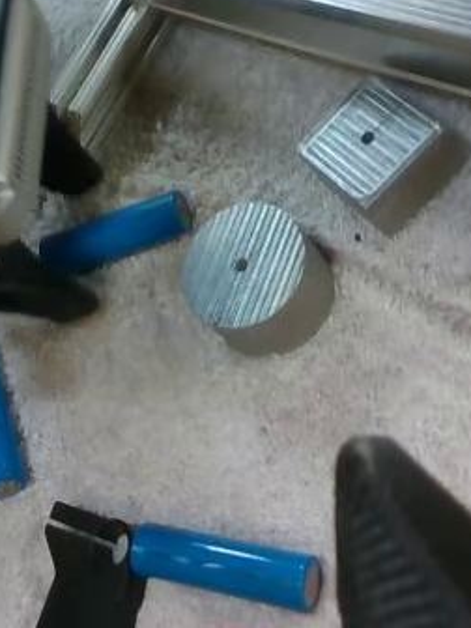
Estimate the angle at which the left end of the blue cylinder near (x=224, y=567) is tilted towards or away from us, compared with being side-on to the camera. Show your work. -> Ends: left (x=131, y=546); right (x=319, y=589)
Axis, right to left (right, down, forward): x=-0.89, y=-0.07, z=0.45
Result: away by 26°
